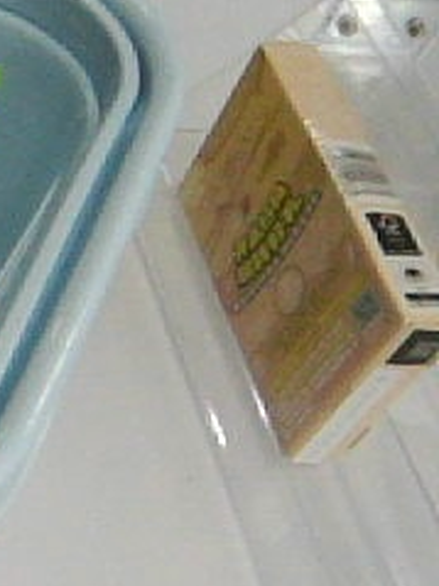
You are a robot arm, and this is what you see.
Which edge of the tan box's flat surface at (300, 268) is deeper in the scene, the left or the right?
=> The left edge
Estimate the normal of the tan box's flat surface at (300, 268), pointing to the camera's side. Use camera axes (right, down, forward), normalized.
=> [-0.86, -0.05, -0.50]
